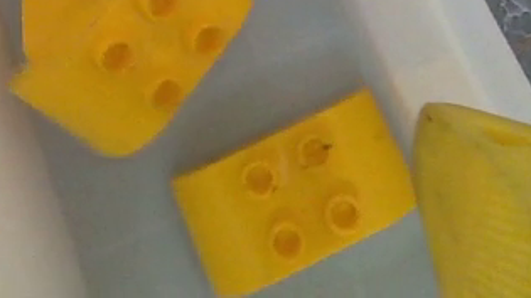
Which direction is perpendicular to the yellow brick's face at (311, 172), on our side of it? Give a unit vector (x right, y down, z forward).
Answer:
[0.16, 0.00, -0.99]
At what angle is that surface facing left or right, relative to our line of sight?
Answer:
13° right.
